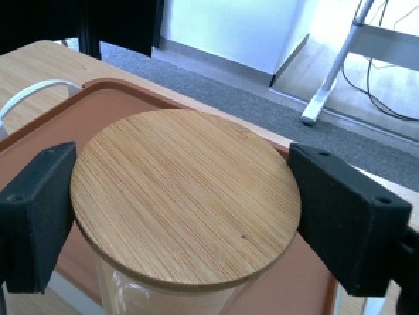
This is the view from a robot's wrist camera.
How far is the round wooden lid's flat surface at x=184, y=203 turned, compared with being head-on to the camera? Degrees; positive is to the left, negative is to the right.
-6
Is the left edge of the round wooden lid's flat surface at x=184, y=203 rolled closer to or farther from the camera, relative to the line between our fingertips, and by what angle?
0°
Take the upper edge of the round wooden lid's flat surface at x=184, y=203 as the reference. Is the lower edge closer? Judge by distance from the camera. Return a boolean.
true
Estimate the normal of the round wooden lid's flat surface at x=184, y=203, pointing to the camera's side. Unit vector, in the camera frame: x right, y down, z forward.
[0.13, -0.72, -0.69]
